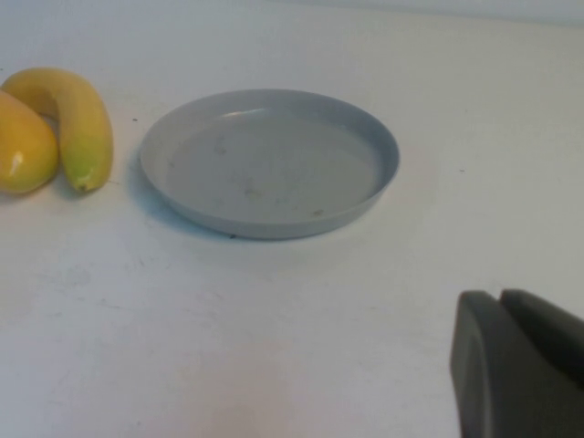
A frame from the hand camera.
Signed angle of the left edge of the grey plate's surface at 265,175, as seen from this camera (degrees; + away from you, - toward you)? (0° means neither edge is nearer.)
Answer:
-1
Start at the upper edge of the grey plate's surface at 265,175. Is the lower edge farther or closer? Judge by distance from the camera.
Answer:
closer
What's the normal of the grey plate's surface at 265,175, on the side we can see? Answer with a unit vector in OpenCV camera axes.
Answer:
x=0.04, y=-0.77, z=-0.64
